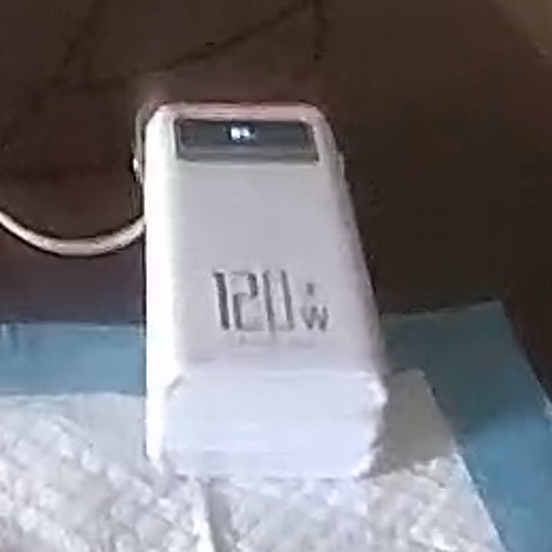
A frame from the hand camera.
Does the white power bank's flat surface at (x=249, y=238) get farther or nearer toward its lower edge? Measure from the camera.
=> nearer
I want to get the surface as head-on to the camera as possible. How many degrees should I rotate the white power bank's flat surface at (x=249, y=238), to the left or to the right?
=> turn it left by 7°
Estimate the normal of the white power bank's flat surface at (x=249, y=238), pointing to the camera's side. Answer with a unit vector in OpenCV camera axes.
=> x=0.08, y=-0.81, z=-0.58
